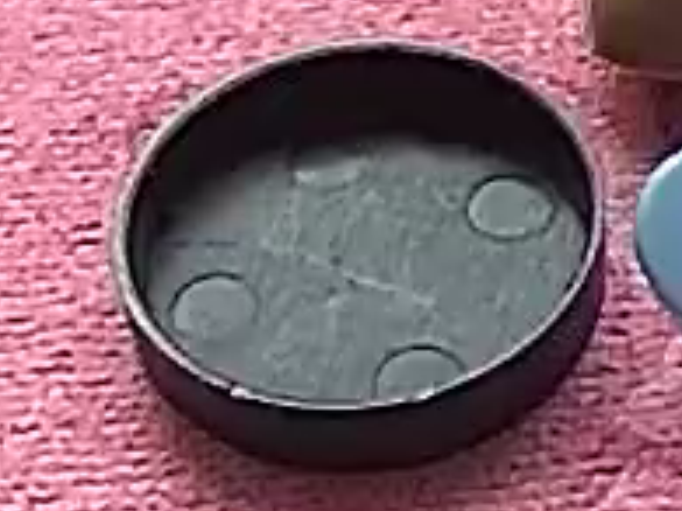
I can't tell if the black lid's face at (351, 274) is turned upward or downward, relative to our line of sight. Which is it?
Up.
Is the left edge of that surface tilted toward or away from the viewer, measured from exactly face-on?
Away.
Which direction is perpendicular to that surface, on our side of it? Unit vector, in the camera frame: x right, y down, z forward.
[-0.13, -0.67, -0.73]
